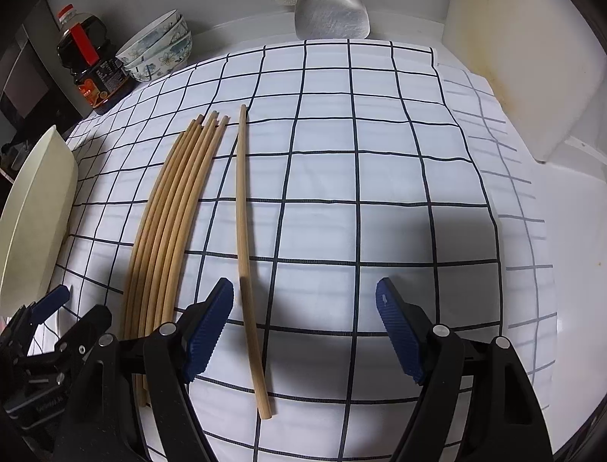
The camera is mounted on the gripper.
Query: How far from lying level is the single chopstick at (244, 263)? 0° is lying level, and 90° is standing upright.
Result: 0°
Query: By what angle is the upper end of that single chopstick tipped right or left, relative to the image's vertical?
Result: left by 4°
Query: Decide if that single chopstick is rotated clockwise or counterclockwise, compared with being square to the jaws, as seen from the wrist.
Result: counterclockwise
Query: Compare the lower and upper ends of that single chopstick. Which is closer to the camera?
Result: lower
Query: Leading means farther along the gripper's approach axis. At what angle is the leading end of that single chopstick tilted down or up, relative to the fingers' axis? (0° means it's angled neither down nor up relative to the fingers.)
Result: up by 51°
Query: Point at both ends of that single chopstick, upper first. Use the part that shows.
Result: (243, 104) and (265, 419)
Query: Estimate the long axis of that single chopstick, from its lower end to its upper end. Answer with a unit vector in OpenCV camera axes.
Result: [-0.15, -0.90, 0.40]
